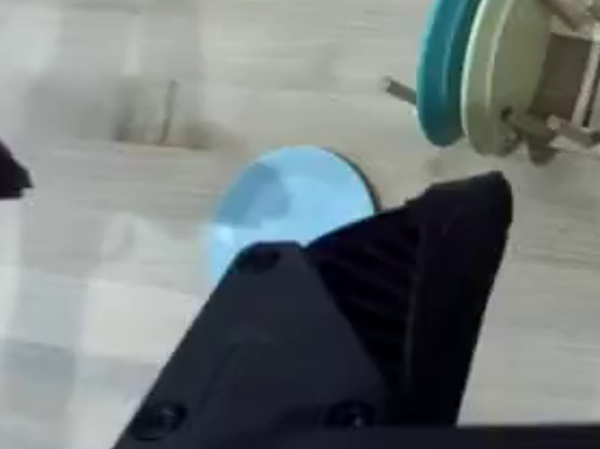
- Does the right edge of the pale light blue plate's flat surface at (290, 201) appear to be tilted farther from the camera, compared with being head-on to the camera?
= No.
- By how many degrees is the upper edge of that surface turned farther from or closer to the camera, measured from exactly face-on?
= Farther from the camera by 5°.
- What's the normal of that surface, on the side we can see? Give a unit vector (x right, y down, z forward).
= x=-0.59, y=-0.05, z=-0.80
